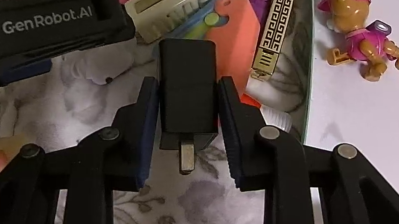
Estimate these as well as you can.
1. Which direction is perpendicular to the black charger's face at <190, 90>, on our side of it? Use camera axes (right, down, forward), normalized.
(0.21, -0.14, -0.97)
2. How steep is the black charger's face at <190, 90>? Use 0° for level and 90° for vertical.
20 degrees
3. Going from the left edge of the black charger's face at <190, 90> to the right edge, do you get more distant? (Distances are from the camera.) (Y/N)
Y
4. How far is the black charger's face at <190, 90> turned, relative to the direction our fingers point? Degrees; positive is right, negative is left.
12
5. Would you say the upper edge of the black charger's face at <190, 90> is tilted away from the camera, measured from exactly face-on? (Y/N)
Y
